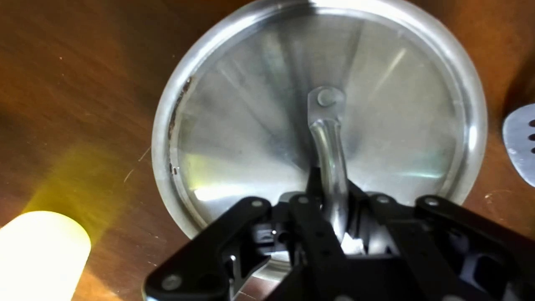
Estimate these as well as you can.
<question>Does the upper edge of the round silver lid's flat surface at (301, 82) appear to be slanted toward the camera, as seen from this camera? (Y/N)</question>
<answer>Y</answer>
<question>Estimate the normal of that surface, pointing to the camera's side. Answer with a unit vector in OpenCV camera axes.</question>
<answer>[-0.01, 0.38, -0.92]</answer>
